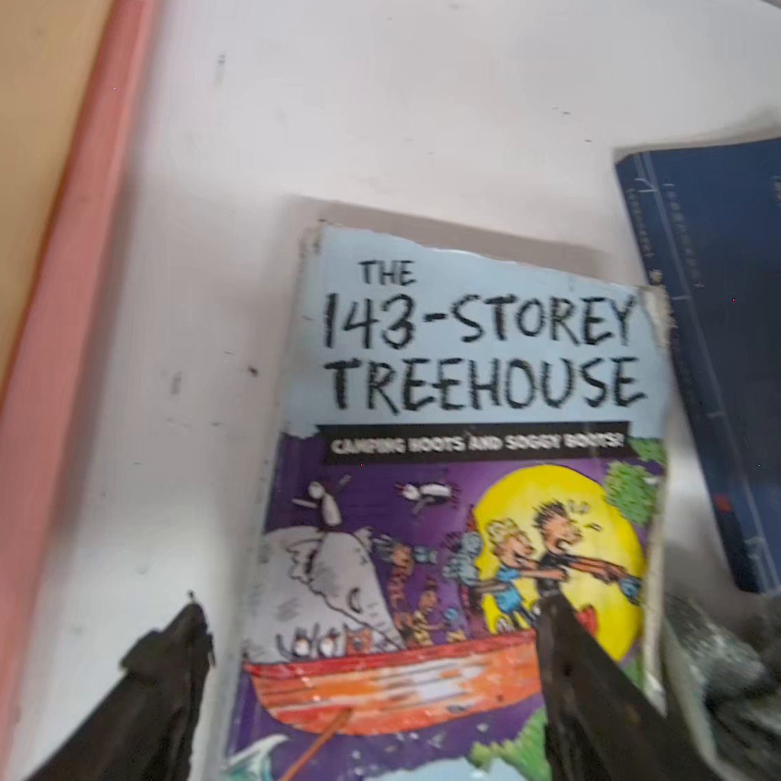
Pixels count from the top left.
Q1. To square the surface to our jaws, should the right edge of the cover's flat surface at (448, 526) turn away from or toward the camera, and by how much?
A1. turn it toward the camera by 11 degrees

